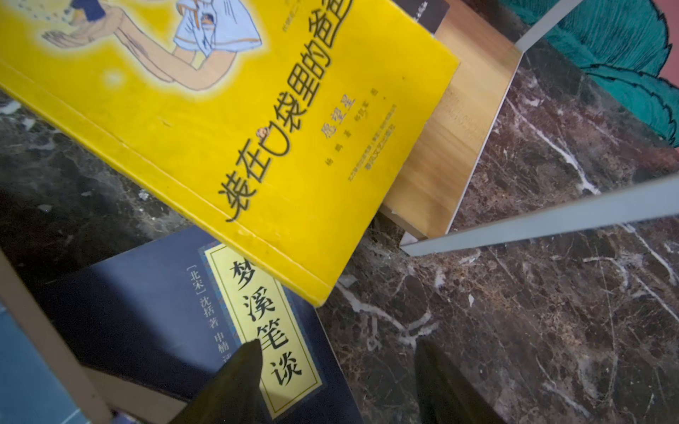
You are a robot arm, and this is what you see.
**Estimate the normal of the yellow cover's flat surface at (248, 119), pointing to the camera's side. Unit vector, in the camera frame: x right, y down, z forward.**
x=0.18, y=-0.17, z=-0.97

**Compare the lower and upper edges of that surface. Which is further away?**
upper

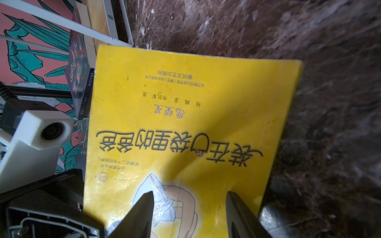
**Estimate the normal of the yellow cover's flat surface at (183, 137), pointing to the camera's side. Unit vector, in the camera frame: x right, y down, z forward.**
x=-0.11, y=0.09, z=-0.99

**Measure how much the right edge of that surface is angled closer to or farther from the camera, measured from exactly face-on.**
10° closer

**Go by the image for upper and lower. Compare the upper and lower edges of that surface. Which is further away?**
lower

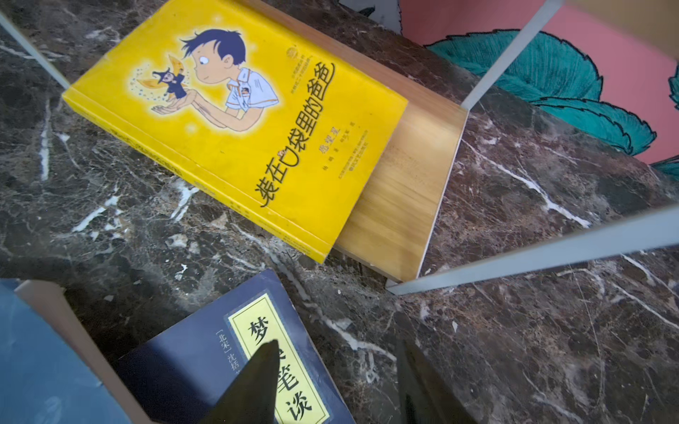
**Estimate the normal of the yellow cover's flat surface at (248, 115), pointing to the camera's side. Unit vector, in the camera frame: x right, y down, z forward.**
x=0.14, y=-0.31, z=-0.94

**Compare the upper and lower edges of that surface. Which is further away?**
upper

